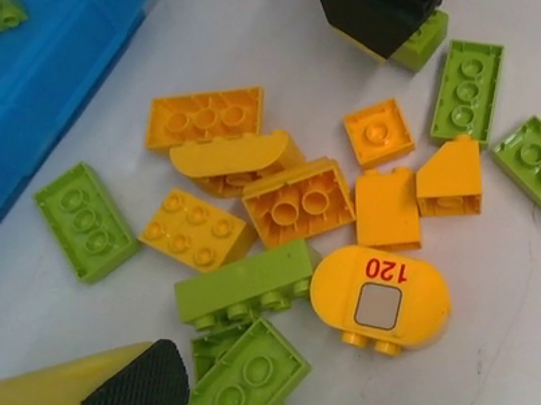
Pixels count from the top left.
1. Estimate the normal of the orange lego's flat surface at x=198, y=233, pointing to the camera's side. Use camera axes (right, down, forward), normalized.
x=-0.34, y=-0.34, z=-0.88
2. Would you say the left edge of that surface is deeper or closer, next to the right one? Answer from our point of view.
Deeper
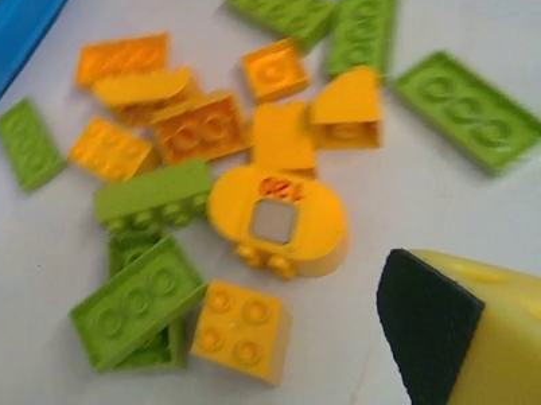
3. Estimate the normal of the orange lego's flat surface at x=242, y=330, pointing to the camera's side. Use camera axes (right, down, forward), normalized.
x=-0.12, y=-0.27, z=-0.96
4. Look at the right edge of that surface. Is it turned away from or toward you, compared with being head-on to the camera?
Toward
